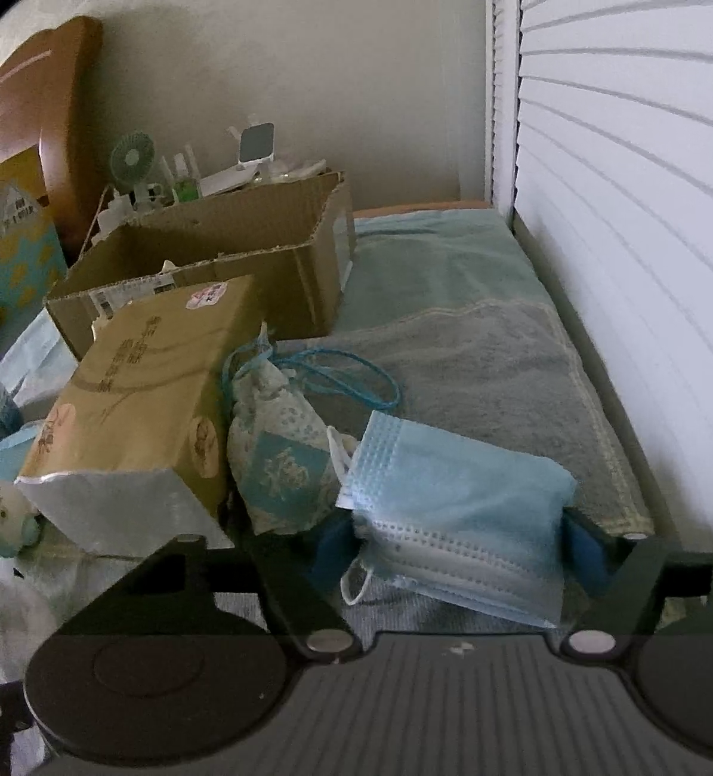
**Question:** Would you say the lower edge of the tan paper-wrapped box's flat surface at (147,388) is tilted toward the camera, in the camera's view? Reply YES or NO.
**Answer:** YES

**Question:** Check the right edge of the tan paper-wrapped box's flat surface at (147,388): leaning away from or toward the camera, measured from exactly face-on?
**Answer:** Toward.

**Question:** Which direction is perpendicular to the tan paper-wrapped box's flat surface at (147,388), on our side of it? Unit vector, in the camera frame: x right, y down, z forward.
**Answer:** (-0.14, -0.73, -0.67)

